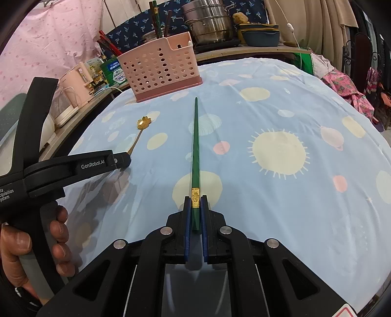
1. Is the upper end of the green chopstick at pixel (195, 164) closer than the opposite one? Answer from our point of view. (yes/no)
no
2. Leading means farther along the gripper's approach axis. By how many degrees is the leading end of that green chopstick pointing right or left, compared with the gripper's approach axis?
0°
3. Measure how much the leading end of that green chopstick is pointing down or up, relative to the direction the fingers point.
32° up
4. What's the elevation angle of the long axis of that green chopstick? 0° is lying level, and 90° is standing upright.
2°
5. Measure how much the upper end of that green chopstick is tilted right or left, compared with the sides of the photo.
1° right
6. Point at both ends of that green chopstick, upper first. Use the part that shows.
(196, 97) and (195, 231)
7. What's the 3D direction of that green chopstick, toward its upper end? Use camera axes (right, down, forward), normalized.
(0.01, -0.70, 0.71)
